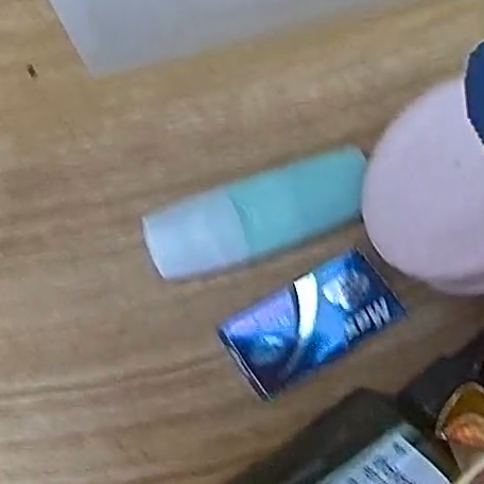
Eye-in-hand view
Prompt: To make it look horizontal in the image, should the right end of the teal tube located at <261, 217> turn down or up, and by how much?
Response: turn it down by 20 degrees

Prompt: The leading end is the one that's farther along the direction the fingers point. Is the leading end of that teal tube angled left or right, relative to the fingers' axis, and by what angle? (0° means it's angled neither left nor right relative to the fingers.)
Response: right by 74 degrees

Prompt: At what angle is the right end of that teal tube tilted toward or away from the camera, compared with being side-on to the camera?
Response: away from the camera by 7 degrees

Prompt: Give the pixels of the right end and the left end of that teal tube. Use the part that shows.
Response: <372, 172> and <148, 254>

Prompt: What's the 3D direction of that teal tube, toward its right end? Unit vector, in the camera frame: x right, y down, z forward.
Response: [0.93, -0.35, 0.08]

